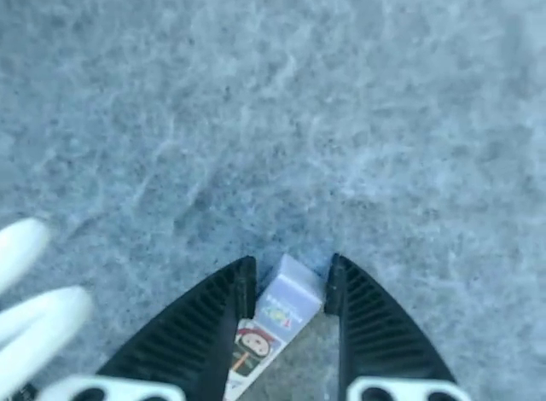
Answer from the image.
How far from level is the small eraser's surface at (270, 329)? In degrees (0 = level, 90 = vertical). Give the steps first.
Normal (right, down, forward): x=-0.22, y=0.28, z=-0.94
Up: x=-0.17, y=0.26, z=-0.95
Result: 3 deg.
